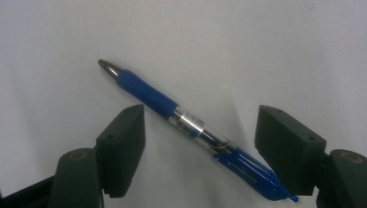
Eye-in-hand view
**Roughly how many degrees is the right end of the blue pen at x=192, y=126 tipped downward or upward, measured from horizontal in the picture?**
downward by 36°

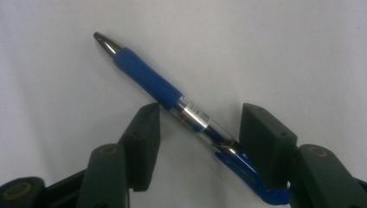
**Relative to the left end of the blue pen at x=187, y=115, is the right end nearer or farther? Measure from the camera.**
farther

